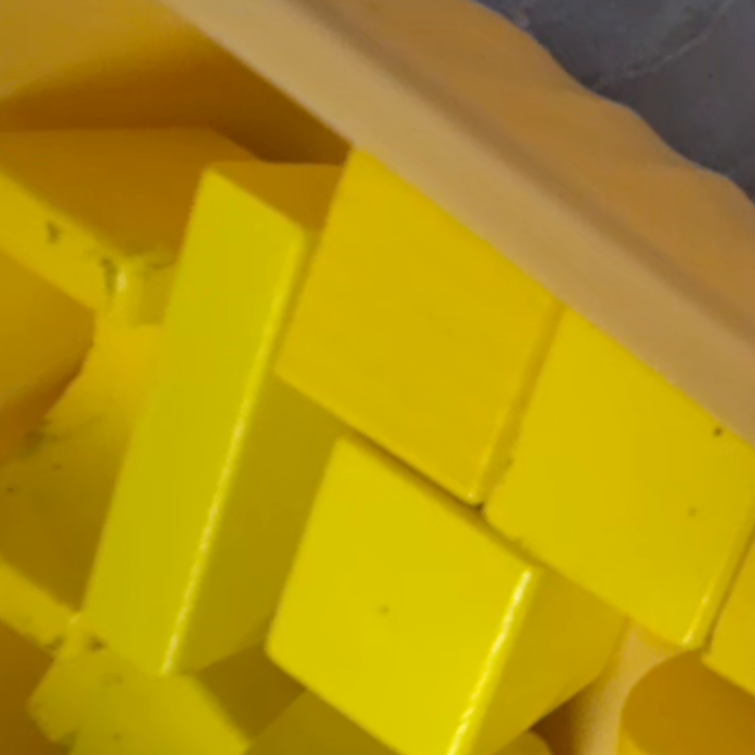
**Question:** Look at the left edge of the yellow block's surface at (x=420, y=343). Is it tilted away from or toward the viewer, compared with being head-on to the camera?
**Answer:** away

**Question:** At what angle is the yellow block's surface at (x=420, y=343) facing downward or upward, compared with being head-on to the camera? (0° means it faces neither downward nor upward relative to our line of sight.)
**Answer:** 10° down

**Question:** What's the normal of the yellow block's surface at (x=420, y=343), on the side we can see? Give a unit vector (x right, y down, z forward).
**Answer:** x=-0.69, y=0.16, z=-0.71

